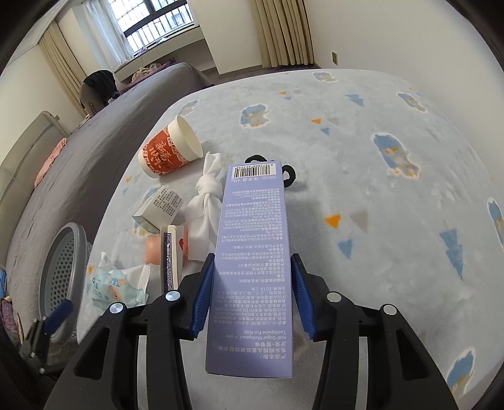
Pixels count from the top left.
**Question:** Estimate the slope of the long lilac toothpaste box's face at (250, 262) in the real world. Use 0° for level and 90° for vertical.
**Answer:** 7°

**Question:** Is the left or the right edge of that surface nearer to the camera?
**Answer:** the right edge

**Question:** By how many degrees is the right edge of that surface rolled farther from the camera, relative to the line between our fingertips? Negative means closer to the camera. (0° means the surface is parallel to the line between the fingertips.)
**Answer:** -8

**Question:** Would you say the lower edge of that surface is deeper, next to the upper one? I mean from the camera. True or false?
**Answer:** false

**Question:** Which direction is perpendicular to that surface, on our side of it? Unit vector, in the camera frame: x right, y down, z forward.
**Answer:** (-0.14, -0.63, -0.77)

